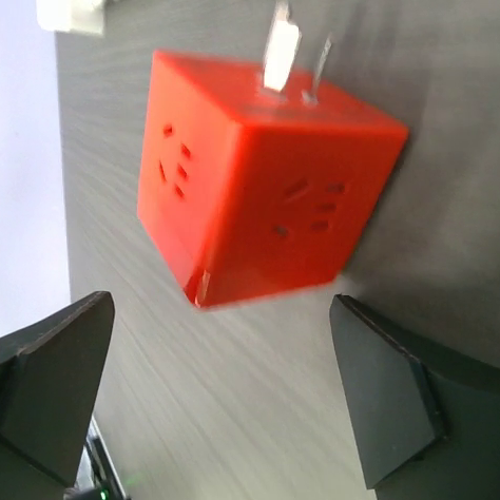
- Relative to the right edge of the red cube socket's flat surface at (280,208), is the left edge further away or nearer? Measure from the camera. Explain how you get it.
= Normal (right, down, forward): x=0.47, y=0.63, z=-0.62
Result: Nearer.
